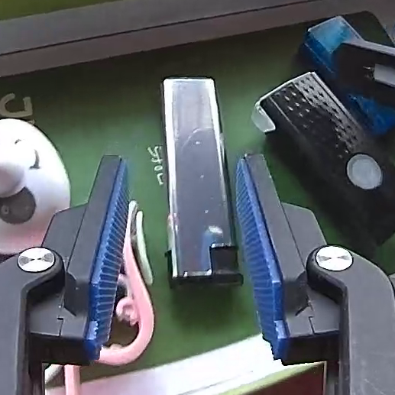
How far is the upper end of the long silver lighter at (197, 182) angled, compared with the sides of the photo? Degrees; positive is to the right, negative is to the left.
-5

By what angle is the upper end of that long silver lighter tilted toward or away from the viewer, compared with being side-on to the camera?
Away from the viewer by 25 deg

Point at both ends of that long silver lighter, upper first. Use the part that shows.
(188, 75) and (206, 287)

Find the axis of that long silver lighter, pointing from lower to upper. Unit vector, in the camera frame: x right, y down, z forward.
[-0.08, -0.92, 0.38]

